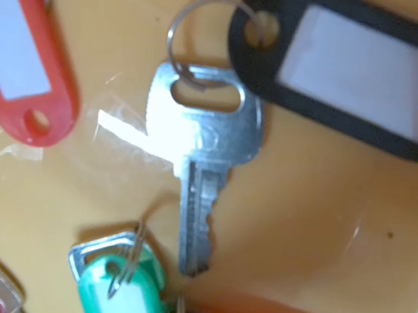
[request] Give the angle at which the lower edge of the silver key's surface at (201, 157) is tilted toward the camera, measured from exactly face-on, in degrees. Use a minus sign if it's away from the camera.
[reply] -29
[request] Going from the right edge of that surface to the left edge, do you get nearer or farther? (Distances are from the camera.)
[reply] farther
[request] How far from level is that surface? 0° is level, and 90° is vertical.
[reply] 1 deg
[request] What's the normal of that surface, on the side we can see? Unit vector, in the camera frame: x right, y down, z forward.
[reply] (-0.18, 0.47, -0.86)
